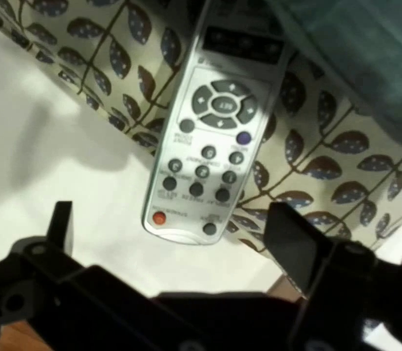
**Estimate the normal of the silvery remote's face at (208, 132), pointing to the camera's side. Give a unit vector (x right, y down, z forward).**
[0.16, 0.36, -0.92]

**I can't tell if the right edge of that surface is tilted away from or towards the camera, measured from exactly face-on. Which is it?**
away from the camera

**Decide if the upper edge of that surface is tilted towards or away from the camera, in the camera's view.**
towards the camera

